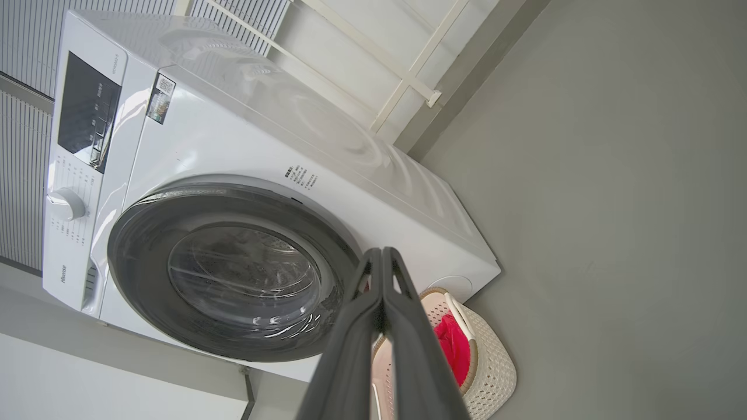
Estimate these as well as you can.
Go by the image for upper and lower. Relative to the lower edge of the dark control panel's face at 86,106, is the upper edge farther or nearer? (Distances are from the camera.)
nearer
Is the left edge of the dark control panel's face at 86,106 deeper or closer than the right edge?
deeper
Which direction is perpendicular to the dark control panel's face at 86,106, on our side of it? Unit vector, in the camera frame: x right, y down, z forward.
x=-0.09, y=0.42, z=-0.90
